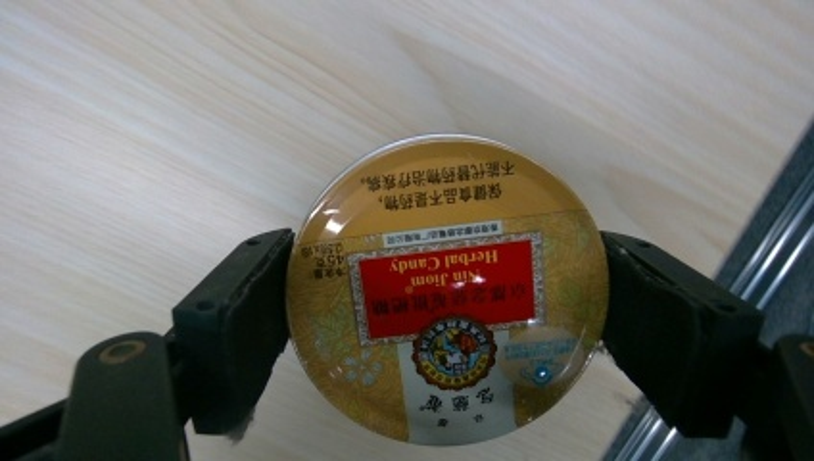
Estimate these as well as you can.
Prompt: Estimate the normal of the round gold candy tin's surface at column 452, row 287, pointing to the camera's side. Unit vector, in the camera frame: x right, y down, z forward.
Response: (0.05, 0.18, -0.98)

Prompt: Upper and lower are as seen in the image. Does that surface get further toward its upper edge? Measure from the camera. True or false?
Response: False.

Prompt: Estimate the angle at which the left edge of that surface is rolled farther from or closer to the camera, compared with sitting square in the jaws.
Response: 2° closer.

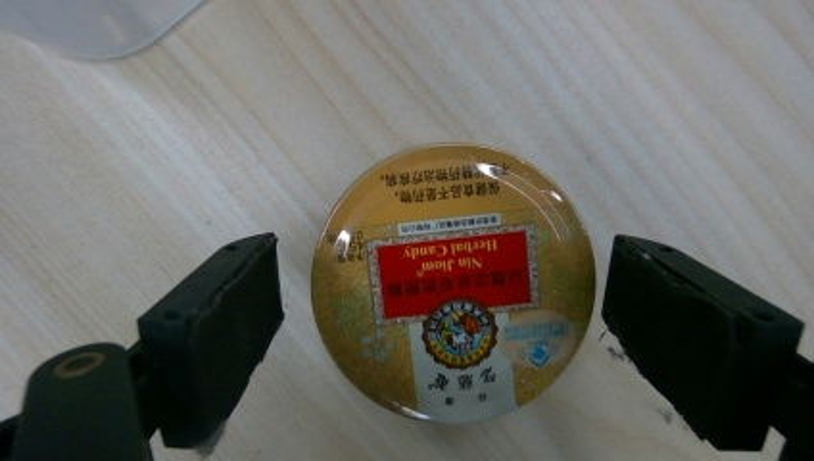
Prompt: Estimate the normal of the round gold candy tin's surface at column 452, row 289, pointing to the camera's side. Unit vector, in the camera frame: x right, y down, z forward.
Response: (0.02, 0.08, -1.00)

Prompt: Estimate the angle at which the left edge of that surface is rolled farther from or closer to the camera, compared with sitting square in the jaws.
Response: 1° closer.

